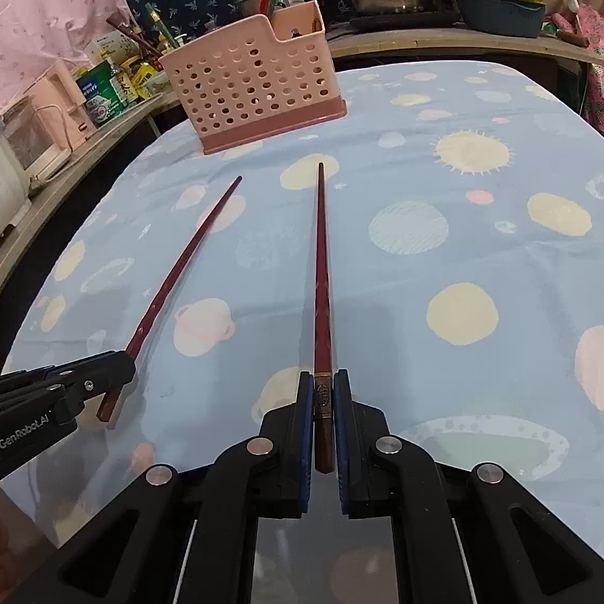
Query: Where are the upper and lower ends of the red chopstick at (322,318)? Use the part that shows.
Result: (320,163) and (325,473)
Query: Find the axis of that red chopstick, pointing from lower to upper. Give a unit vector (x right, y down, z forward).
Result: (0.04, -0.70, 0.71)
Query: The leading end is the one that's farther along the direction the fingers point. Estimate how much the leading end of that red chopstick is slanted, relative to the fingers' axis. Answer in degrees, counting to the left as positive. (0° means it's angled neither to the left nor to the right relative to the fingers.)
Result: 1
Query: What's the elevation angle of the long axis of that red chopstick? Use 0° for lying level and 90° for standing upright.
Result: 8 degrees
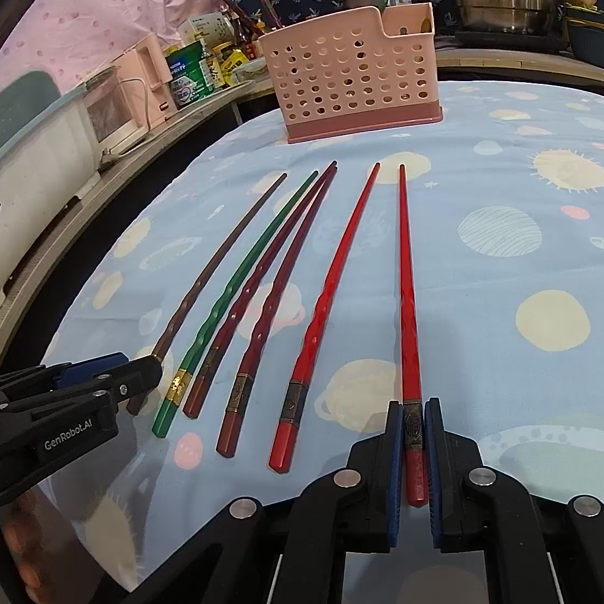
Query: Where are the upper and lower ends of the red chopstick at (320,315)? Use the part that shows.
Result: (378,162) and (277,472)
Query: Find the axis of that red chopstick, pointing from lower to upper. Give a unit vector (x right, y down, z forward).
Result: (0.29, -0.76, 0.58)
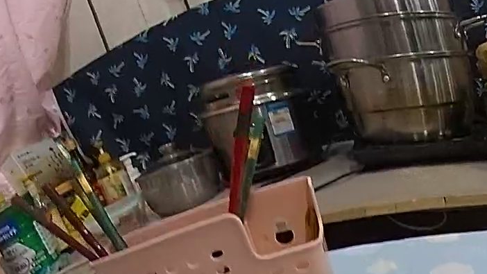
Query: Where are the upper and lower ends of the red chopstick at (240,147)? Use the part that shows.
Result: (249,82) and (232,213)
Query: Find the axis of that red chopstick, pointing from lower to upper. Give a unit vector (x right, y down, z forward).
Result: (0.10, -0.98, -0.18)
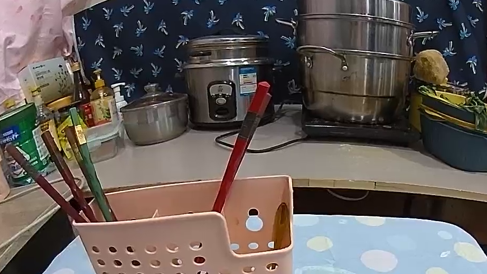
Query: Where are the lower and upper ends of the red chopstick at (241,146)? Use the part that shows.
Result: (216,211) and (268,82)
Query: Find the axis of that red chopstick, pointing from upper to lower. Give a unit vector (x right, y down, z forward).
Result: (-0.35, 0.89, 0.29)
